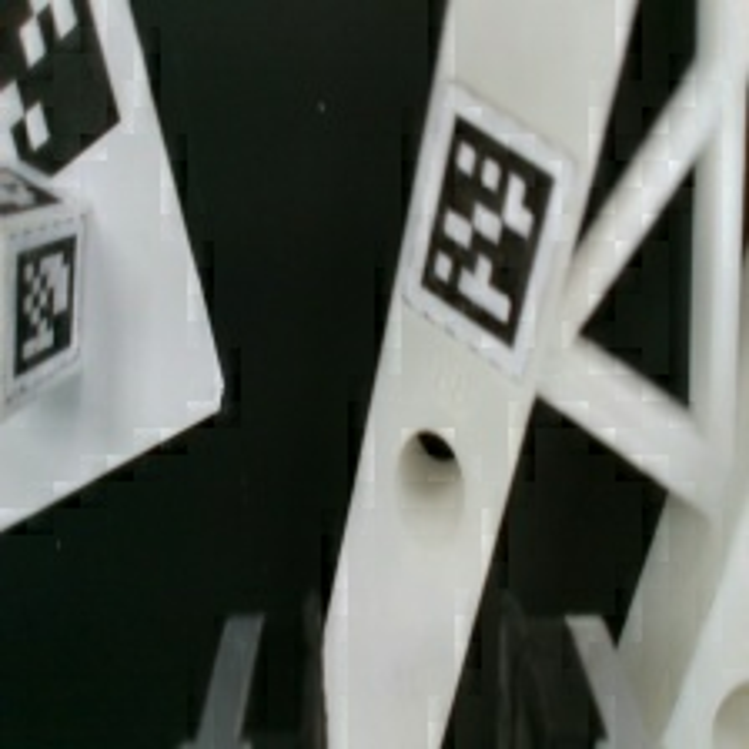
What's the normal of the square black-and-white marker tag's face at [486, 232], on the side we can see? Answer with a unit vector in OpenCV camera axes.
[-0.23, 0.28, -0.93]
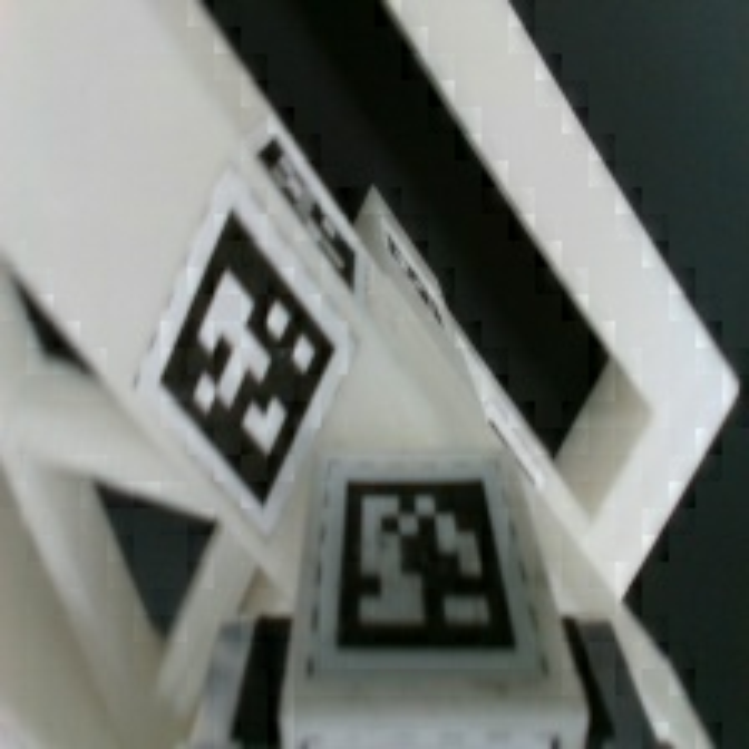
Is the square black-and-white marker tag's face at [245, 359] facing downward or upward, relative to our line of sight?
Downward
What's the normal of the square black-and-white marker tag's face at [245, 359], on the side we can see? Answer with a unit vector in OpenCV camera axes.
[0.00, 0.32, -0.95]
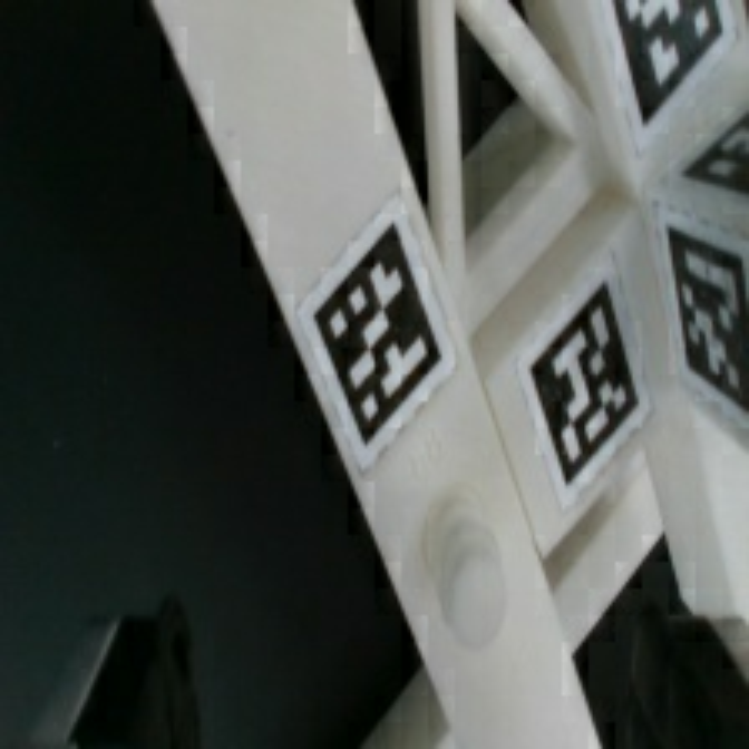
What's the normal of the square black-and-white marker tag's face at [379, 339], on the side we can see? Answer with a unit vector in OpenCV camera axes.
[0.15, 0.29, -0.95]
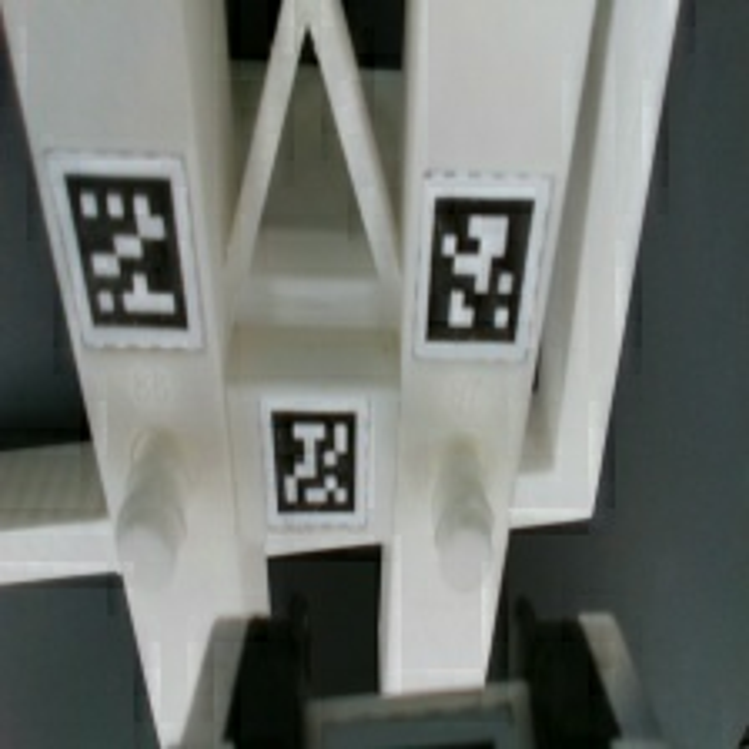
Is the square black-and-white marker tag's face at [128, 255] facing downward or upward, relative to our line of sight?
Downward
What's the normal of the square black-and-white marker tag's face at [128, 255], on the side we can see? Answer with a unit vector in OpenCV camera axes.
[0.03, 0.63, -0.78]
